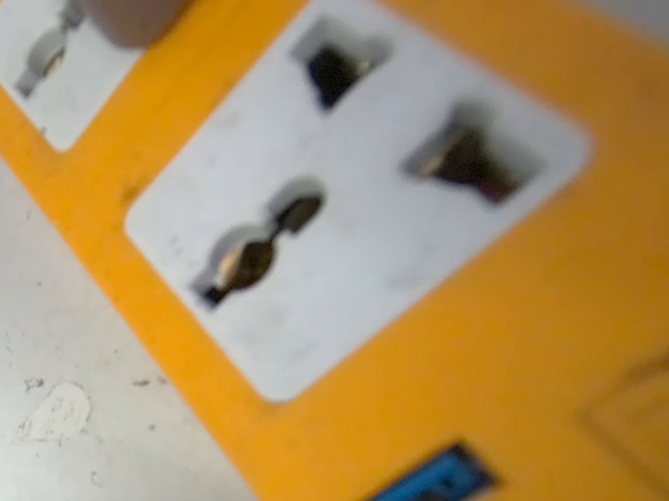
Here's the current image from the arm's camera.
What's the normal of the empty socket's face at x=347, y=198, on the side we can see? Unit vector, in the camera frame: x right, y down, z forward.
x=-0.14, y=-0.34, z=-0.93
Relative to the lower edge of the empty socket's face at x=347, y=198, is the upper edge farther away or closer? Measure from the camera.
Farther away
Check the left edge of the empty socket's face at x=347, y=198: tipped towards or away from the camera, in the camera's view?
Away
